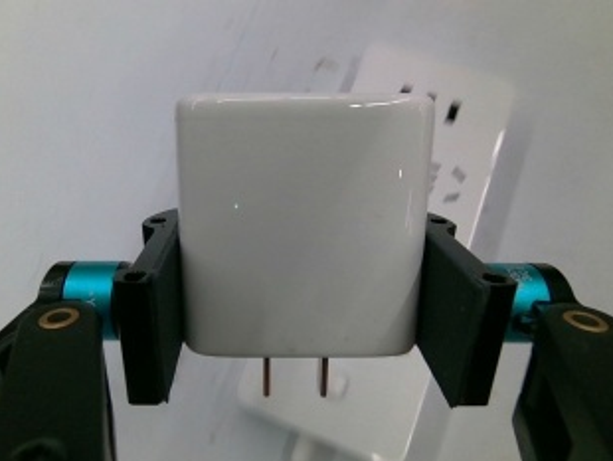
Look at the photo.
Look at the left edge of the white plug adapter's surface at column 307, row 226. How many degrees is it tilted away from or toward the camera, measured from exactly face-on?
6 deg toward.
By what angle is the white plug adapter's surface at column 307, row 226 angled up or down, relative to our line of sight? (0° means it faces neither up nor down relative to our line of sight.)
11 deg down.
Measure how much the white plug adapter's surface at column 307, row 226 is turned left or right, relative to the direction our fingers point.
1 deg left.
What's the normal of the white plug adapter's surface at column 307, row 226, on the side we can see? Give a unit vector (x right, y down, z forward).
x=0.09, y=0.20, z=-0.98
